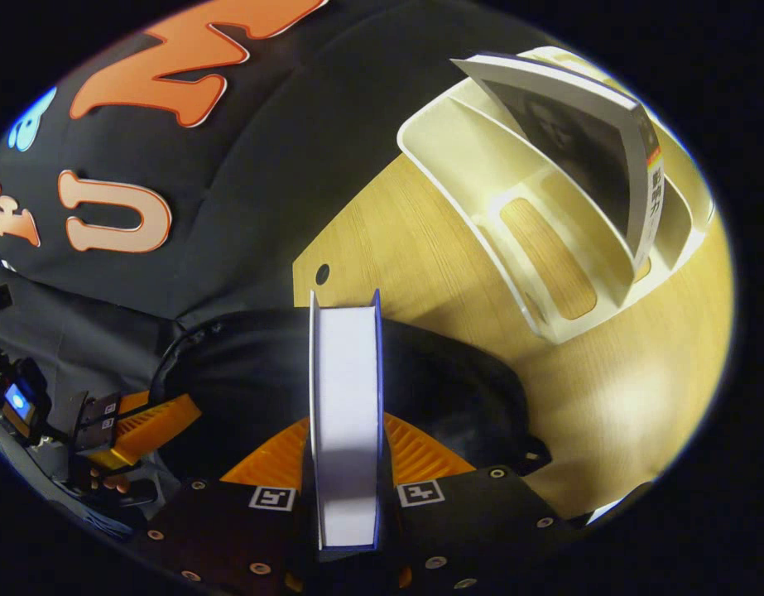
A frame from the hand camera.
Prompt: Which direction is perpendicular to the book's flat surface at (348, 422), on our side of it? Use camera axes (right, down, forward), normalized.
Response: x=0.16, y=-0.37, z=-0.92

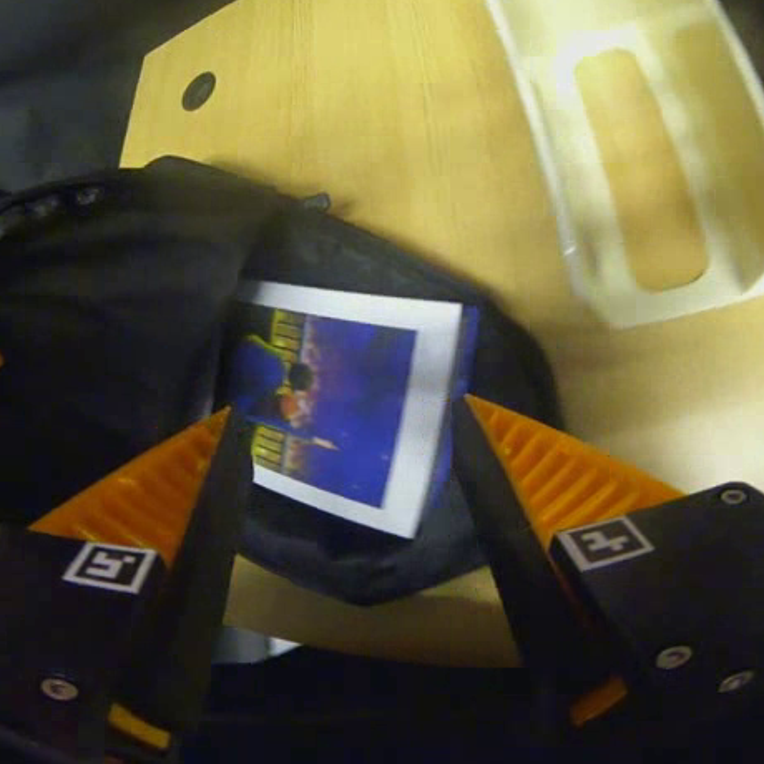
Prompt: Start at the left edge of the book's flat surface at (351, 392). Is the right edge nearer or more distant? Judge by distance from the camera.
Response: nearer

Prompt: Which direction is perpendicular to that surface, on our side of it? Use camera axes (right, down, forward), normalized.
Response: x=-0.46, y=0.09, z=-0.88

